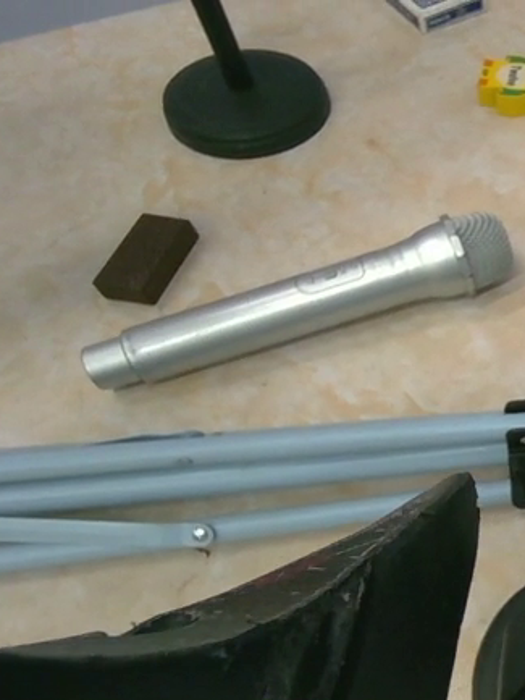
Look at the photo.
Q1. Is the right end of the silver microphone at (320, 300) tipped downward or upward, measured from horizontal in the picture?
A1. Upward

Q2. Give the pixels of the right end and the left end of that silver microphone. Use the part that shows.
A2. (508, 240) and (89, 374)

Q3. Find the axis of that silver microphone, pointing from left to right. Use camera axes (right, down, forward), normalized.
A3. x=0.91, y=-0.35, z=-0.20

